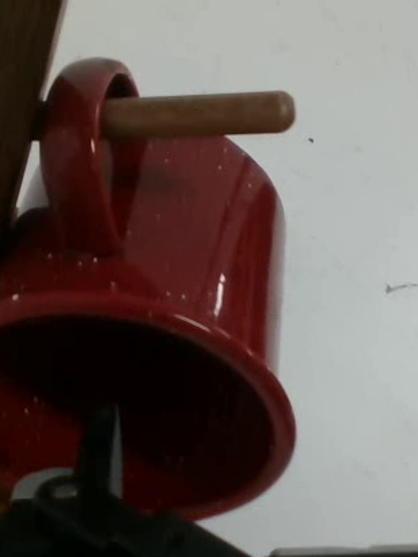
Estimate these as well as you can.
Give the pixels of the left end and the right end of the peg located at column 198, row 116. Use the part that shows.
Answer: column 102, row 121 and column 295, row 111
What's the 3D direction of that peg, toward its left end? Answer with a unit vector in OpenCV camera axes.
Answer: (-0.95, -0.02, 0.32)
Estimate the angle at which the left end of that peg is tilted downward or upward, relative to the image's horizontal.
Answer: 3 degrees down.
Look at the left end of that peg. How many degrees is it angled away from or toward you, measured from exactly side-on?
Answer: 19 degrees away.
